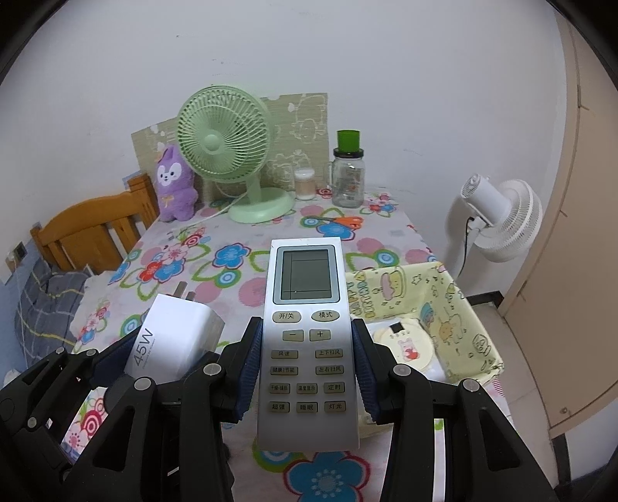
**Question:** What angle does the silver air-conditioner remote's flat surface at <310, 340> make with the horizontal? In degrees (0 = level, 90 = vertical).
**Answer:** 12 degrees

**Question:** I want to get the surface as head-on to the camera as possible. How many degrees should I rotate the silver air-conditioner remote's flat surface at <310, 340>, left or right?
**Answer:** Turn it 4 degrees right

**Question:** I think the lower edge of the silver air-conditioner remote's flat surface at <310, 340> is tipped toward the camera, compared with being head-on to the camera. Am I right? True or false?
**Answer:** True

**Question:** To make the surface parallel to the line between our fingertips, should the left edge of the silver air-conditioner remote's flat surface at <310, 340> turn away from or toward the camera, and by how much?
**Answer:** Turn it 5 degrees toward the camera

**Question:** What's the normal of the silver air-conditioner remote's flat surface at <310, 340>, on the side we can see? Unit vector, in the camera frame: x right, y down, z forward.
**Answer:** x=-0.07, y=-0.65, z=-0.76

